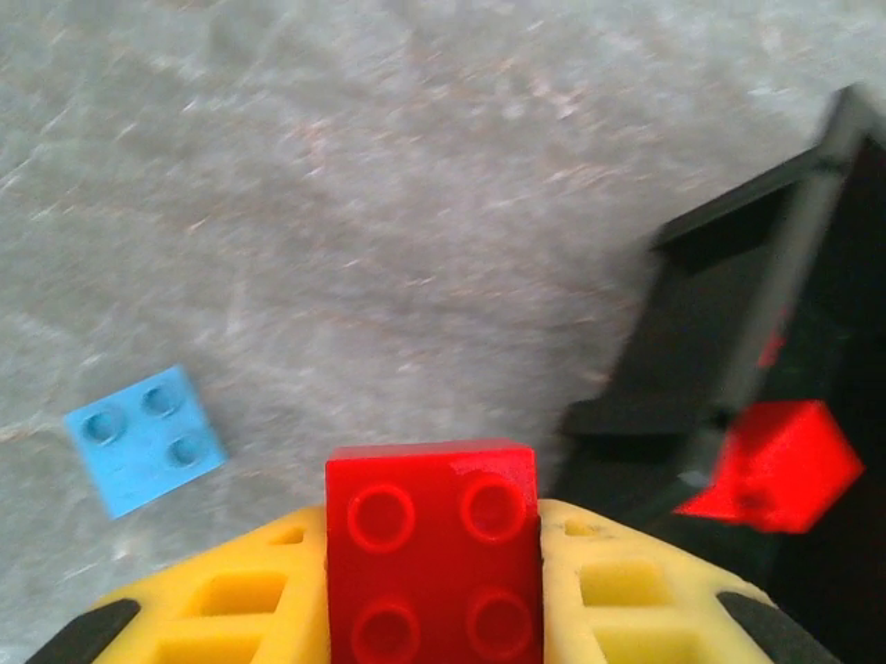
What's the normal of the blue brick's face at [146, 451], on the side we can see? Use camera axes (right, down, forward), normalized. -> [0.26, -0.21, -0.94]
